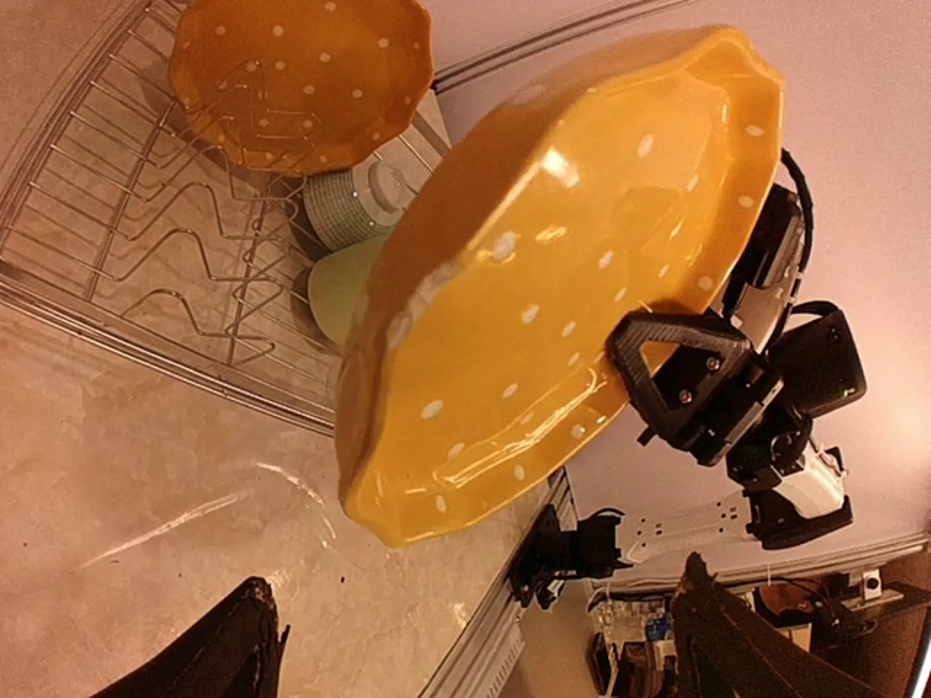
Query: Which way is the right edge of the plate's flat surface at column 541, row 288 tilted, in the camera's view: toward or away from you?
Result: away from me
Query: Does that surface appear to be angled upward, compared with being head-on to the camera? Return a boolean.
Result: false
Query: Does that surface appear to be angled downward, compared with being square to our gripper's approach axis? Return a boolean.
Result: true
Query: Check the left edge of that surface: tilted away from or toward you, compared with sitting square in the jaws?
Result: toward me
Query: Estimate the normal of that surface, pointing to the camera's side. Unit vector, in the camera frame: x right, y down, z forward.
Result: [0.62, 0.63, -0.47]
